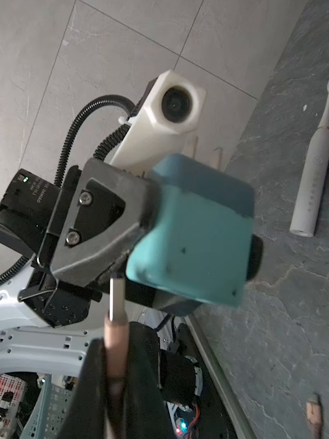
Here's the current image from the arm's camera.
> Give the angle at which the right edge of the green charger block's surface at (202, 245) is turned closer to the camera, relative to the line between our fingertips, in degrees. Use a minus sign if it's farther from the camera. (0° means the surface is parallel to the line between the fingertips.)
-14
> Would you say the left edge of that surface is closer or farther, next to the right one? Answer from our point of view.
closer
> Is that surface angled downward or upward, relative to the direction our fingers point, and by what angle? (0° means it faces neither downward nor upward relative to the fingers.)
up by 35°
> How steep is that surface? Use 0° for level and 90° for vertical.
89°
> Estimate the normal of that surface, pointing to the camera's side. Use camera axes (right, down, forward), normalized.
[0.39, -0.07, -0.92]
